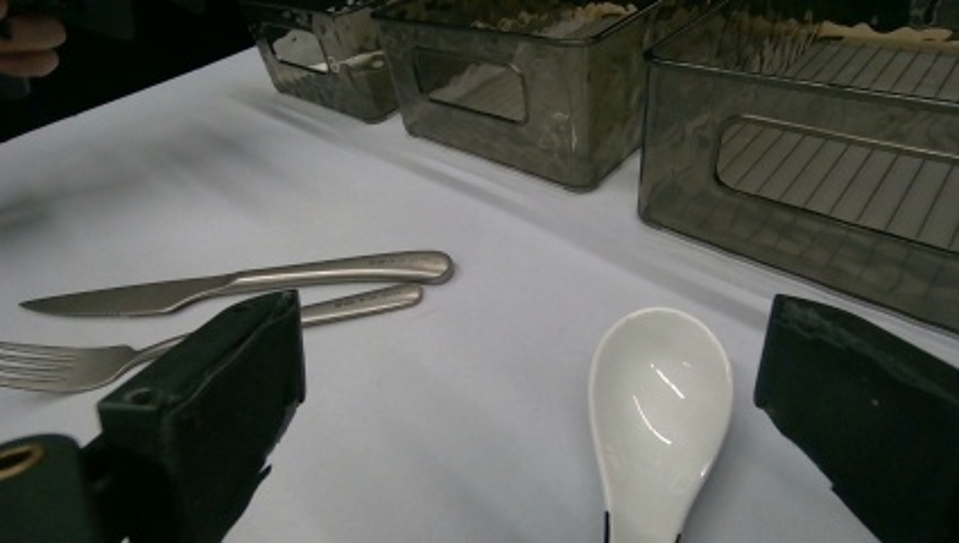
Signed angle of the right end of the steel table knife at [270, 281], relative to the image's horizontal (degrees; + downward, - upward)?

-8

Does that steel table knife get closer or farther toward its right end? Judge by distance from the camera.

Closer

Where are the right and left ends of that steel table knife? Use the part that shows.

[452, 257] and [22, 313]

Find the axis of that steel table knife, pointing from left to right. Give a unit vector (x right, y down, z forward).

x=0.99, y=-0.13, z=-0.11

